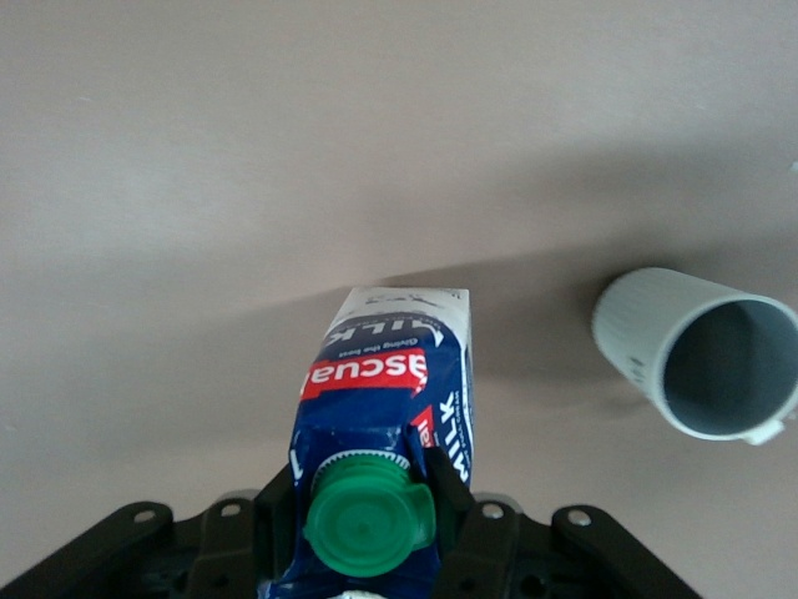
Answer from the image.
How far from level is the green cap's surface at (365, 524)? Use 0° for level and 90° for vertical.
11°
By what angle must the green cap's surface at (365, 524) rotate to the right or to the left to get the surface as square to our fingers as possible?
turn it 1° to the right
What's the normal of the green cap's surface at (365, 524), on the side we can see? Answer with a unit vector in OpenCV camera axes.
(-0.02, 0.05, -1.00)
